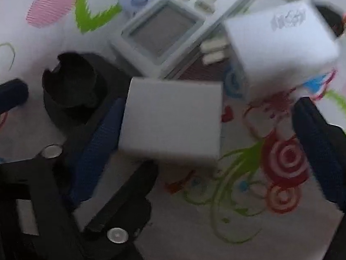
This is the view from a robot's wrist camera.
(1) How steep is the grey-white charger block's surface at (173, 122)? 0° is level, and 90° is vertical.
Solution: 2 degrees
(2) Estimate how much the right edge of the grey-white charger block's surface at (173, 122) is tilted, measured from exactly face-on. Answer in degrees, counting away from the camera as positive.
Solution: -8
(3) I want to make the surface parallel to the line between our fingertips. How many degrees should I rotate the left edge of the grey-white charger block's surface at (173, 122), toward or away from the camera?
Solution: Turn it toward the camera by 1 degree
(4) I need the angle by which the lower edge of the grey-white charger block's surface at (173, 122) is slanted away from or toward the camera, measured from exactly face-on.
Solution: Toward the camera by 16 degrees
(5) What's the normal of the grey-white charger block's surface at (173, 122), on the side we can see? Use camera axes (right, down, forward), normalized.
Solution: x=-0.13, y=-0.25, z=-0.96
